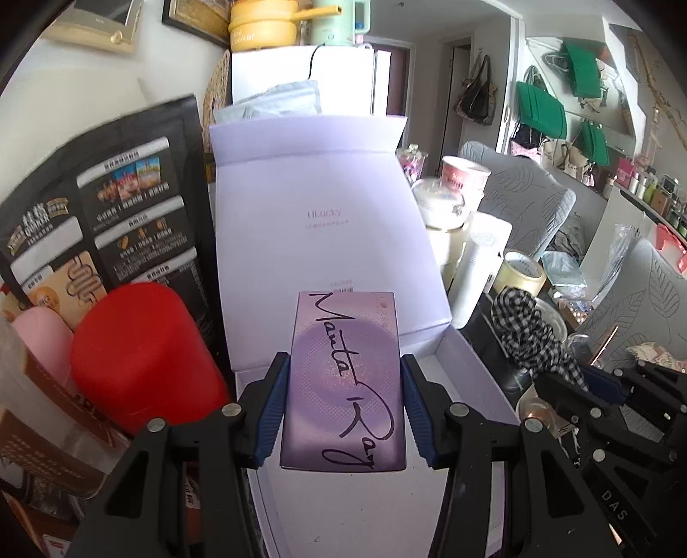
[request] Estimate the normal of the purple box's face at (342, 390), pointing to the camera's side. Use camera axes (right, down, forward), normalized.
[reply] (0.01, -0.65, -0.76)
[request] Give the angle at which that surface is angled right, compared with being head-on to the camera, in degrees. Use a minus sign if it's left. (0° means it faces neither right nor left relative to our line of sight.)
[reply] 1
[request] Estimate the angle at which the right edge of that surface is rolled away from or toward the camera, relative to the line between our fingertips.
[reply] 0 degrees
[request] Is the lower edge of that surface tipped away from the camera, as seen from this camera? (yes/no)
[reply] no
